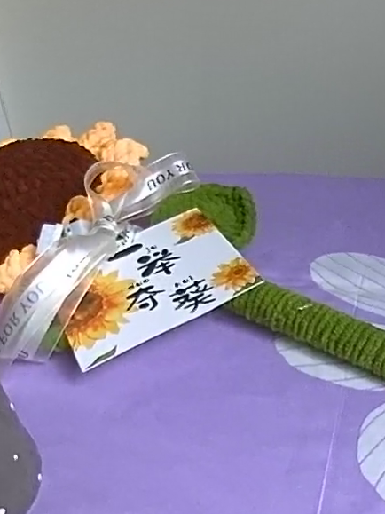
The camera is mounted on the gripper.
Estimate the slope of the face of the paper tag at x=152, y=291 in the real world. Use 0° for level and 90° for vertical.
10°.
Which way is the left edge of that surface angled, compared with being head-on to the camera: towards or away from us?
Away from us.
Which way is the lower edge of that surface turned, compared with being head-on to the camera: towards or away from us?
Towards us.
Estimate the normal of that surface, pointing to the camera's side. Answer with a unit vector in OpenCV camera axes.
[-0.18, -0.75, -0.64]
